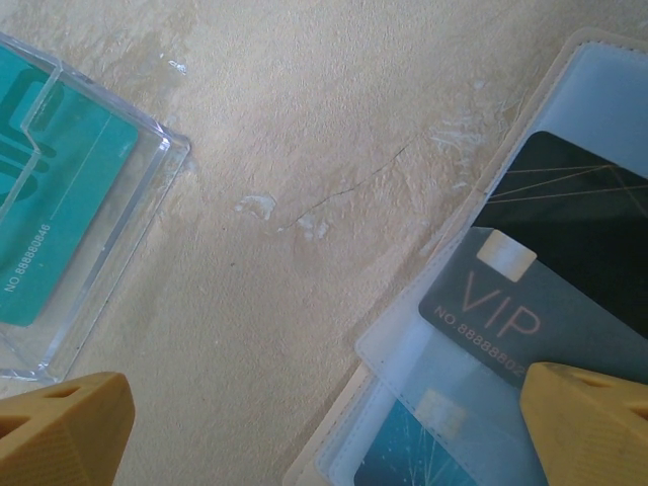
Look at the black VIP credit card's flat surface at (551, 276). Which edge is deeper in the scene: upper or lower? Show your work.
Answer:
Normal (right, down, forward): x=-0.28, y=-0.25, z=-0.92
Result: Upper
